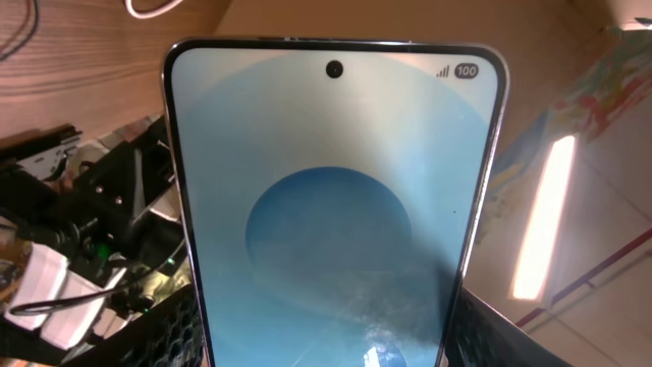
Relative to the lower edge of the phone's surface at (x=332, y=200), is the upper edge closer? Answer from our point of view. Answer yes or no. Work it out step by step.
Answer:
Normal (right, down, forward): x=-0.04, y=0.37, z=-0.93
Result: yes
